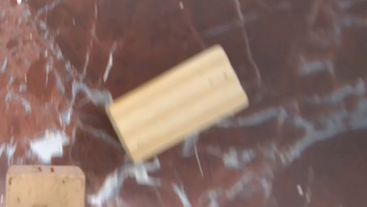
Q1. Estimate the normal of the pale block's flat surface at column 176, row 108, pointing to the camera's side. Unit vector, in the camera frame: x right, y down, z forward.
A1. x=0.37, y=-0.02, z=-0.93

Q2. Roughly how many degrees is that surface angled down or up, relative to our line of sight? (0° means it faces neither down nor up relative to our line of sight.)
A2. 1° up.

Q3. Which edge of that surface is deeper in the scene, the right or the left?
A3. Right.

